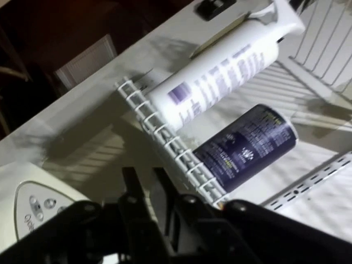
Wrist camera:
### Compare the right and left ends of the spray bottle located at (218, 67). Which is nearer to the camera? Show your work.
Ends: left (160, 116); right (291, 7)
Axis, right to left (right, down, forward): x=-0.74, y=0.64, z=-0.21
Result: the left end

